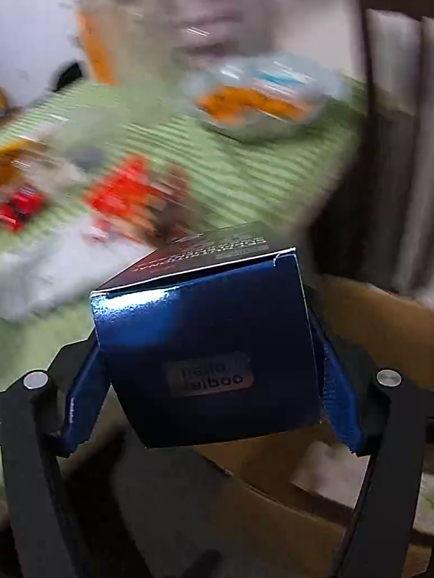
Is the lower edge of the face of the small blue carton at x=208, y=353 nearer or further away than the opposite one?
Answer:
Further away
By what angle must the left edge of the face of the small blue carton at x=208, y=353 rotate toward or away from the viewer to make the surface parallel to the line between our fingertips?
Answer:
Turn it 3° toward the viewer
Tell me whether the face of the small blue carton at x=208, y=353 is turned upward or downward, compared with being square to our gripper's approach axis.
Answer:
Up
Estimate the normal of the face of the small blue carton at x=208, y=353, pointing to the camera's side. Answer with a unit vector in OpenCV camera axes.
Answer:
(-0.04, 0.23, -0.97)
